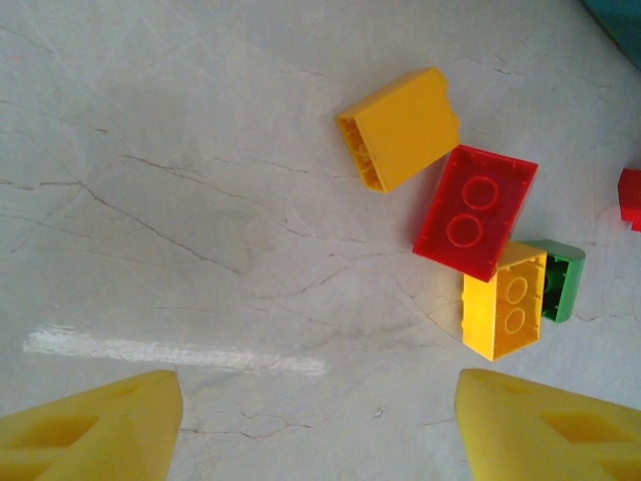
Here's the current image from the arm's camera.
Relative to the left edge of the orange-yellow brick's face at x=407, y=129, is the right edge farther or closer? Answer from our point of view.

Farther

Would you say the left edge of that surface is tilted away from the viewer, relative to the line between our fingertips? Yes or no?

No

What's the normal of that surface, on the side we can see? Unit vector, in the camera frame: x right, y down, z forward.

x=0.41, y=0.24, z=-0.88

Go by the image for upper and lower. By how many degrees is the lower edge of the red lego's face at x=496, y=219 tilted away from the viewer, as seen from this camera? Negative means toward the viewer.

-7

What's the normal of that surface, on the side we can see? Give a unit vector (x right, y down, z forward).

x=-0.49, y=-0.07, z=-0.87

